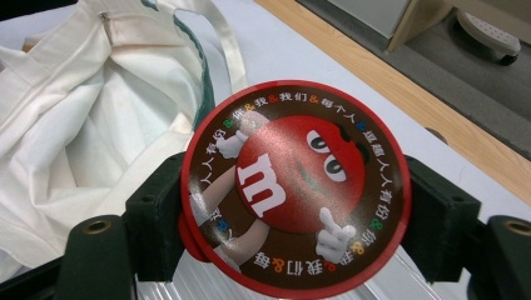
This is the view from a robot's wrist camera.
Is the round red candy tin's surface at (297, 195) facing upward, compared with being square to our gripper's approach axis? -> yes
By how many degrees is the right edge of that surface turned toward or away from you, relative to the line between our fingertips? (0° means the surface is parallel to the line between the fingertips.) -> 0 deg
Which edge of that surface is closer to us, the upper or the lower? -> lower
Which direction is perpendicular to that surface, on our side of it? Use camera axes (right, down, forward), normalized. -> x=0.01, y=-0.35, z=-0.94
